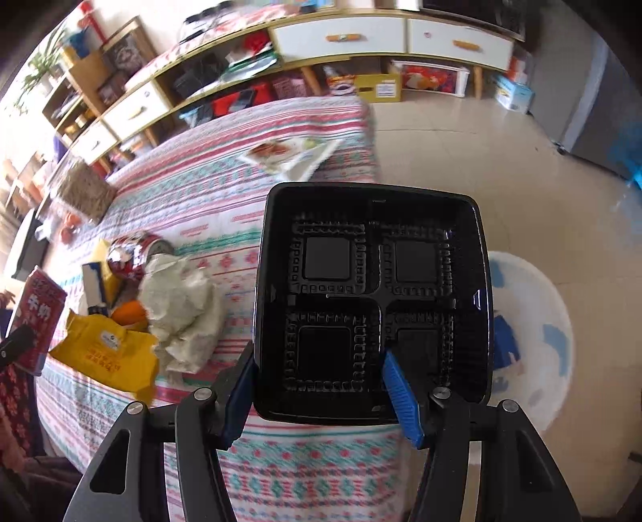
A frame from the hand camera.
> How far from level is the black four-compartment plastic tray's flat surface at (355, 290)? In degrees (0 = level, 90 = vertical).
14 deg
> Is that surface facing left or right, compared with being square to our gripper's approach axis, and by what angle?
0 deg
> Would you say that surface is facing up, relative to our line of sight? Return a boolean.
True
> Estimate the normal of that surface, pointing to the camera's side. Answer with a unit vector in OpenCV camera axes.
(0.00, -0.26, -0.97)
